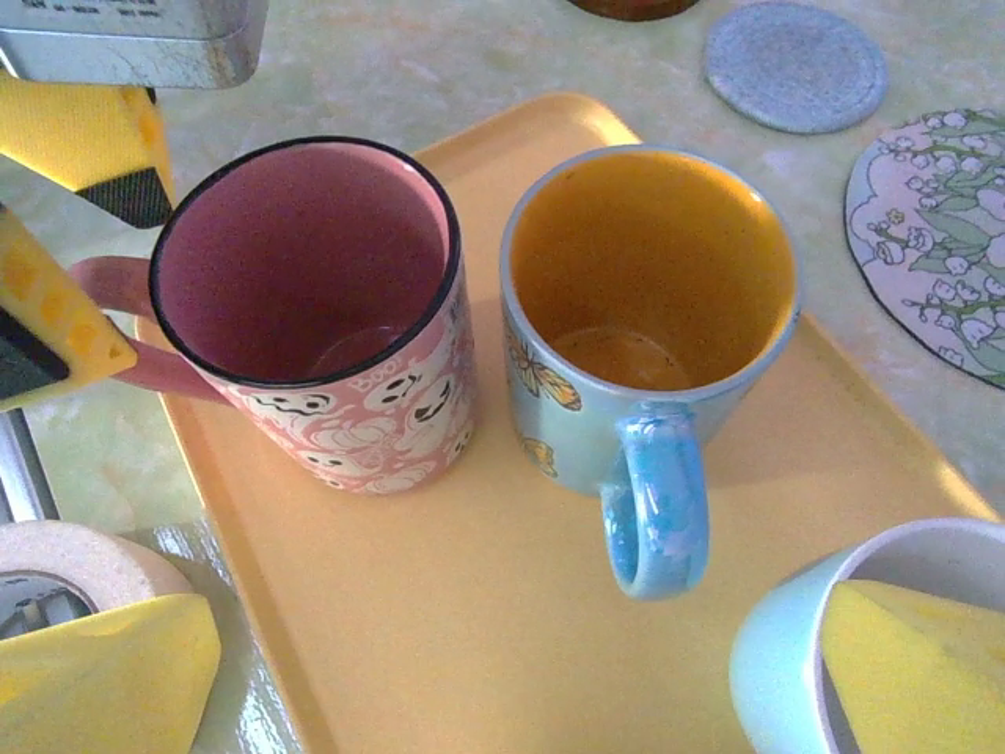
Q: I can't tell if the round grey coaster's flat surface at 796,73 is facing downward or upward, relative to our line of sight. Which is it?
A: Up.
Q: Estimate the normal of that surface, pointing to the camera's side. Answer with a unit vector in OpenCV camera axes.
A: [-0.04, -0.42, -0.91]
